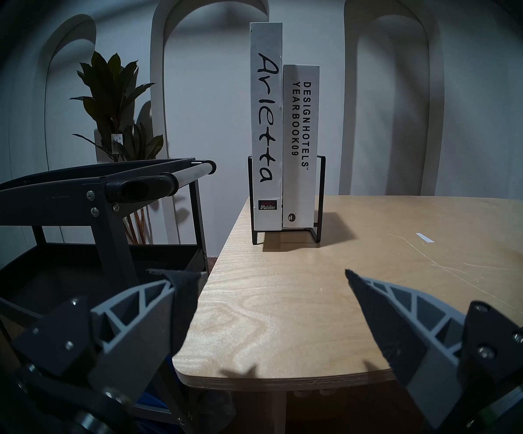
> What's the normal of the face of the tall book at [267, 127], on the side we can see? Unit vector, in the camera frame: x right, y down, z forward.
x=-0.04, y=0.30, z=-0.95
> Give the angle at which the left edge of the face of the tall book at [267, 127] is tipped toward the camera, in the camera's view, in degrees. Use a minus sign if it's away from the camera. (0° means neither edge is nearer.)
-1
